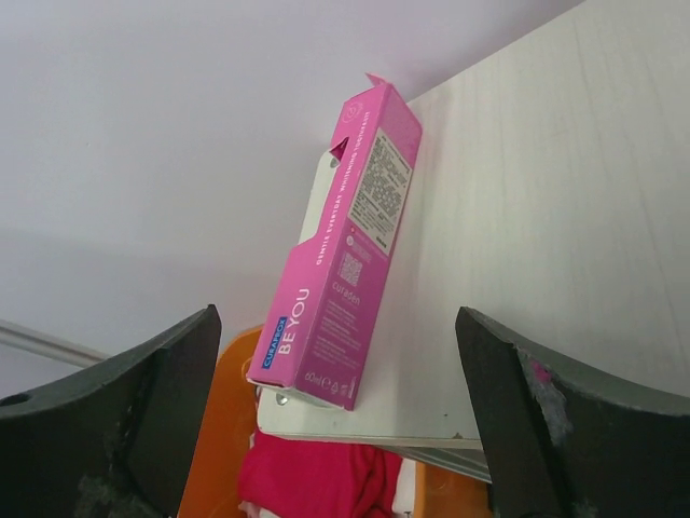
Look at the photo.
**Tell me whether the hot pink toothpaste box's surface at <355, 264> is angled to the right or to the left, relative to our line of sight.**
To the right.

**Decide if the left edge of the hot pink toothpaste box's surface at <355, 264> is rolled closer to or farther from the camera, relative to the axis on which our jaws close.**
Closer to the camera.

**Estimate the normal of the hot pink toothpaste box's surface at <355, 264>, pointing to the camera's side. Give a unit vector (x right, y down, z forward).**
[0.73, -0.07, -0.68]

